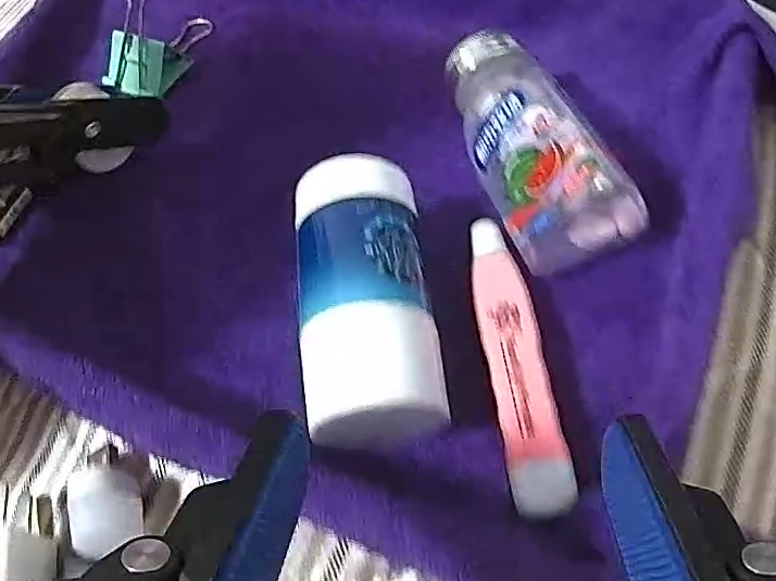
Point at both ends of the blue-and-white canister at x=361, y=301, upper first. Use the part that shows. x=339, y=156 and x=386, y=446
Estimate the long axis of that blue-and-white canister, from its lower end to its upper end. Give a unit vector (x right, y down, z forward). x=-0.16, y=-0.86, z=0.49
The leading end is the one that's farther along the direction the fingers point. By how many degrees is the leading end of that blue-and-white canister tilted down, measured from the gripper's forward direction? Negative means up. -43
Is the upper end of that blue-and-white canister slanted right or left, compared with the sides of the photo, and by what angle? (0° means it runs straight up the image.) 9 degrees left
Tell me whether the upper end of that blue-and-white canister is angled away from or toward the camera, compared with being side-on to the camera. away from the camera
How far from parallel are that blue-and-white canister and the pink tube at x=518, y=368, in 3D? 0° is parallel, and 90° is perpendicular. 4 degrees
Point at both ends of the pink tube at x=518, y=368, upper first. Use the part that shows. x=483, y=218 and x=552, y=517
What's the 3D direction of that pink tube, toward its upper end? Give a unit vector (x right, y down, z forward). x=-0.11, y=-0.85, z=0.52
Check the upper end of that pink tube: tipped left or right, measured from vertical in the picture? left
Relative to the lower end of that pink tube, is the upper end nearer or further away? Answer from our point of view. further away
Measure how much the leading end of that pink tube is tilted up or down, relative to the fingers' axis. 41 degrees up
